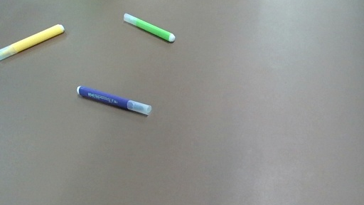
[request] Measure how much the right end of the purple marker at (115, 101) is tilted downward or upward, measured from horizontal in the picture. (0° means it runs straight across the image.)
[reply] downward by 17°
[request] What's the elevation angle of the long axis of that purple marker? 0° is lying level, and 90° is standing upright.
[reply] 2°
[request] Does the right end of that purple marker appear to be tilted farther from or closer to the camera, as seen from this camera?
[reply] closer to the camera
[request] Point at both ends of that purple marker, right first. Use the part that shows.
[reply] (150, 111) and (76, 89)
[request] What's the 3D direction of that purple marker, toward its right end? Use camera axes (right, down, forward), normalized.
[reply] [0.91, 0.25, -0.34]
